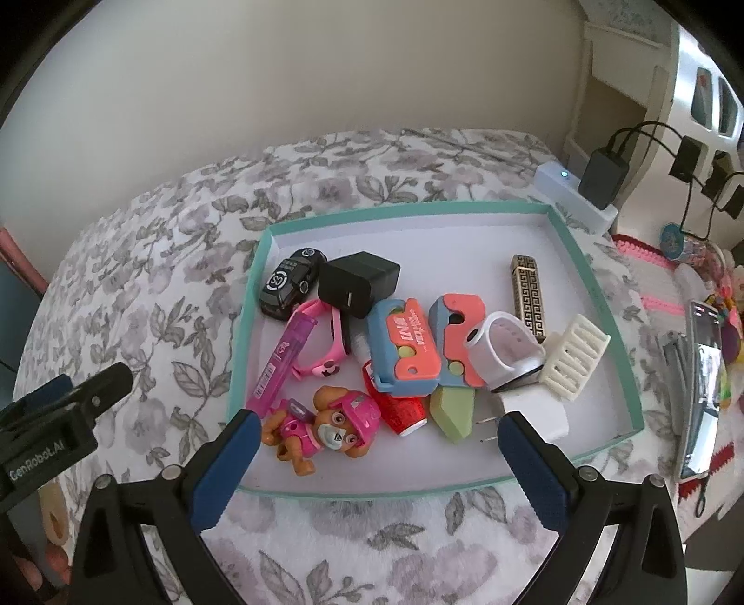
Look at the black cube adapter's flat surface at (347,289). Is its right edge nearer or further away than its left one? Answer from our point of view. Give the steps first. Normal (right, down, forward): (-0.47, 0.34, -0.82)
Result: Nearer
